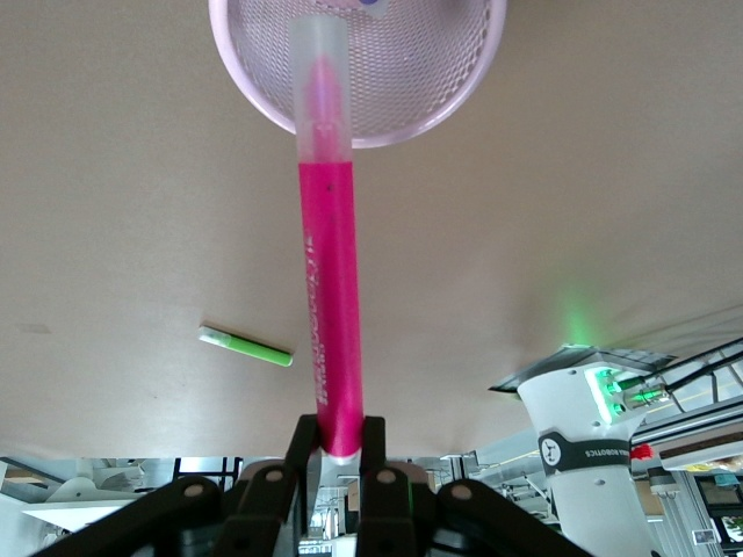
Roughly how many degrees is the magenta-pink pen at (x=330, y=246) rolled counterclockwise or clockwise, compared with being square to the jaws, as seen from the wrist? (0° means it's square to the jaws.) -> counterclockwise by 1 deg
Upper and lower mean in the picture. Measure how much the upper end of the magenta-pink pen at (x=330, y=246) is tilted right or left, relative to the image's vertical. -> left by 3 deg
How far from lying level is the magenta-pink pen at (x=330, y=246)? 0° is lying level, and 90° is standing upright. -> 39 deg
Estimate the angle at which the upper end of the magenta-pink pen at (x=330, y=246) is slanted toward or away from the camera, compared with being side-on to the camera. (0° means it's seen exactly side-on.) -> toward the camera by 18 deg
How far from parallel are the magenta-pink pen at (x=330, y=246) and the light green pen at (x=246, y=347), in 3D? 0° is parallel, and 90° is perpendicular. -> 56 deg
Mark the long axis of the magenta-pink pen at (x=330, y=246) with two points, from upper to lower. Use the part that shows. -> (x=318, y=15) and (x=342, y=461)
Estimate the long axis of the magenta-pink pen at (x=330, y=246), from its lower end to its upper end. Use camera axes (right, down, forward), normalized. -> (-0.02, -0.94, -0.33)
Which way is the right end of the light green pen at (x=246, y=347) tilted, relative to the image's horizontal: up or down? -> down
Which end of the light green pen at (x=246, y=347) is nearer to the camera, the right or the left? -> the left end
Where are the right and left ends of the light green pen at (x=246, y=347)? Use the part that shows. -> (x=292, y=361) and (x=197, y=332)
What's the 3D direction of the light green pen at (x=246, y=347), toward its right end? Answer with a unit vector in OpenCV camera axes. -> (0.68, 0.36, 0.63)
